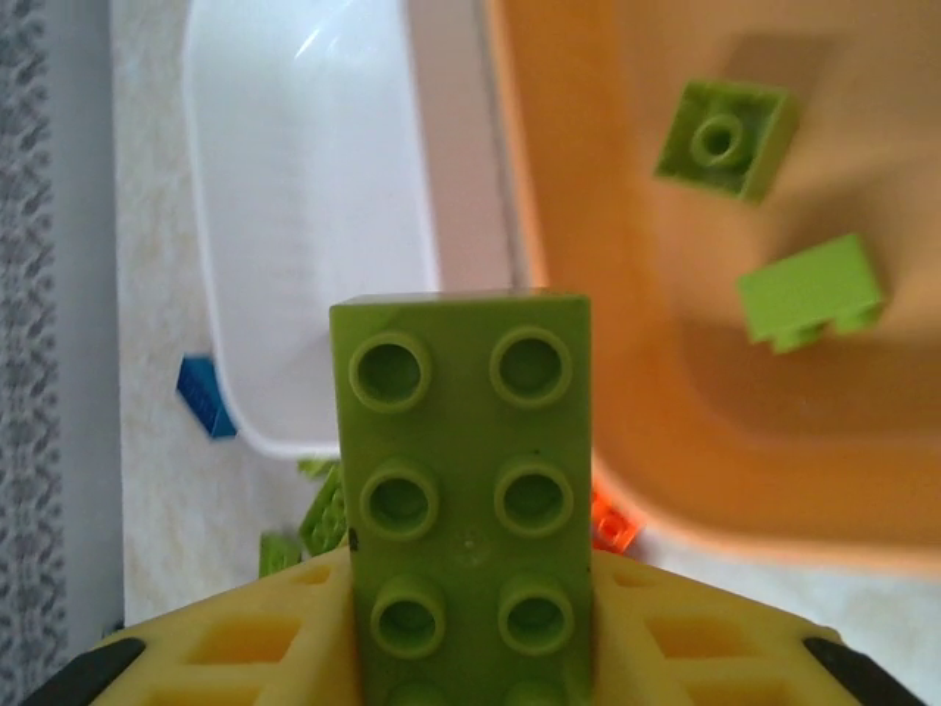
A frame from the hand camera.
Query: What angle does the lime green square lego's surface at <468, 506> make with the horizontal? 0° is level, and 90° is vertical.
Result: 37°
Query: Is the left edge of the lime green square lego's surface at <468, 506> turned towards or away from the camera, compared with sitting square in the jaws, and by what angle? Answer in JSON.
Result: {"direction": "away", "degrees": 3}
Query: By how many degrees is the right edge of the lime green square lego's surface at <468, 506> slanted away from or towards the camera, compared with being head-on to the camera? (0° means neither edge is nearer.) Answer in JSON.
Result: {"direction": "towards", "degrees": 3}
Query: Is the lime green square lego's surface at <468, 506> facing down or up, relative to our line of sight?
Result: Down
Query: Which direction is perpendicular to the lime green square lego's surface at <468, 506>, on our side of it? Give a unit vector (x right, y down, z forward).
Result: [-0.05, 0.12, -0.99]
